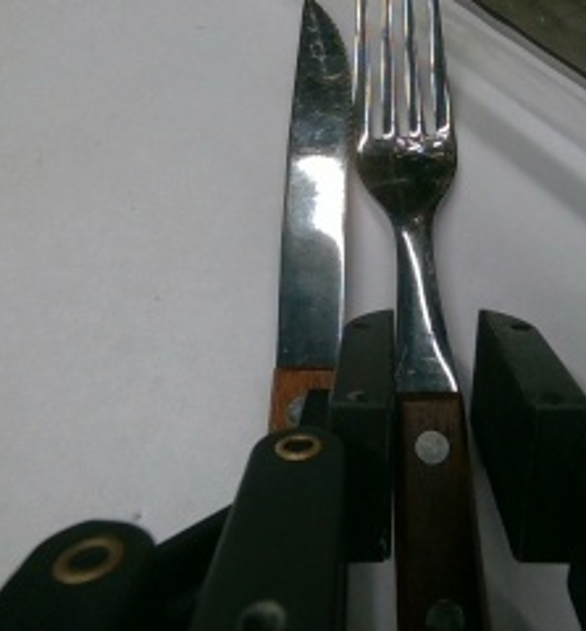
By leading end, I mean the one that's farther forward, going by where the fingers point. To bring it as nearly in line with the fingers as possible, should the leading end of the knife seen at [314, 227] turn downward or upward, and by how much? turn it 48 degrees down
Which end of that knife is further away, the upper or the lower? upper
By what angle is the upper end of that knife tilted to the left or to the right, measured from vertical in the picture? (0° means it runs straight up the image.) 4 degrees right
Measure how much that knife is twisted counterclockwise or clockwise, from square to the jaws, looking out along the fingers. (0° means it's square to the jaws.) 0 degrees
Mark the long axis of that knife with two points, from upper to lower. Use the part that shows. [328, 3] and [302, 431]
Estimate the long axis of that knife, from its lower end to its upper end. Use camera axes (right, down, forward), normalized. (0.07, -0.91, 0.40)
